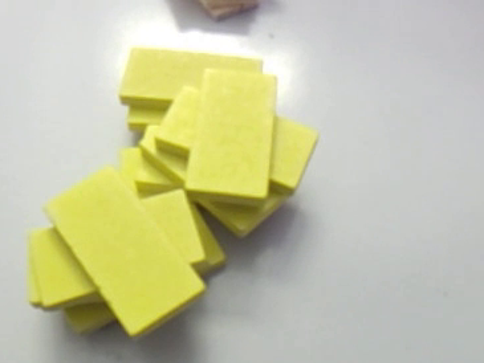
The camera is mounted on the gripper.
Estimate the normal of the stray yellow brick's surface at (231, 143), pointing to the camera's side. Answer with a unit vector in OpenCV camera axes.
(0.05, -0.50, -0.86)

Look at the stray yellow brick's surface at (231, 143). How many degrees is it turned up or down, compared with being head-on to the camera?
34° up

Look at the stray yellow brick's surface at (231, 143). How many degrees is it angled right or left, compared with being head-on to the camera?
2° right

